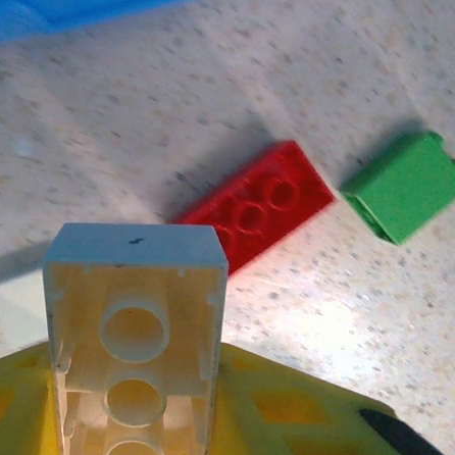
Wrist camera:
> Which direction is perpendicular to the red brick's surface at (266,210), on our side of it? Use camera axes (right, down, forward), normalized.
(0.17, 0.16, -0.97)
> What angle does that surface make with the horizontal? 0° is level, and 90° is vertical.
4°
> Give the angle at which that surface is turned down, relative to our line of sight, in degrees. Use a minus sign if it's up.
7
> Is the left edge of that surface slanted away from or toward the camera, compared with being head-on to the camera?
toward
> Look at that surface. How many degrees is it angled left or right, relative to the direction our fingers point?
left by 3°
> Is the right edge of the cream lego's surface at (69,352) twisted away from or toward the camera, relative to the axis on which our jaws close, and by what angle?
toward by 4°
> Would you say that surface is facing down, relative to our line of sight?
yes
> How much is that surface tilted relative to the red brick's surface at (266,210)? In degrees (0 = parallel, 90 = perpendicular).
7°
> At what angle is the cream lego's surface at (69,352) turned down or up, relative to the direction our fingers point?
up by 11°
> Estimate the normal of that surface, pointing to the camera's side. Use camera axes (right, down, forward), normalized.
(0.15, 0.29, -0.95)
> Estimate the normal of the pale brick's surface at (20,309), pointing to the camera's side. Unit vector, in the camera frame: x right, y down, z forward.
(0.23, 0.21, -0.95)
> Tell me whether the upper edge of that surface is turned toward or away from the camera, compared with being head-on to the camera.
toward
